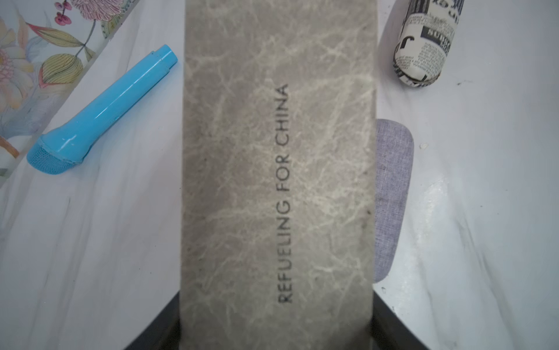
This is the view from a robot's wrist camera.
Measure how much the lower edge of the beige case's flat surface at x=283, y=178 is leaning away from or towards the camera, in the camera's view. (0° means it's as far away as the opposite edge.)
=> away by 3°
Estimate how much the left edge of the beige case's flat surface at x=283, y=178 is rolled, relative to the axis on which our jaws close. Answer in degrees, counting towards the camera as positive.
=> -1
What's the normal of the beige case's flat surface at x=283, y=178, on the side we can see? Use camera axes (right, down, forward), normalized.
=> [0.00, 0.04, -1.00]
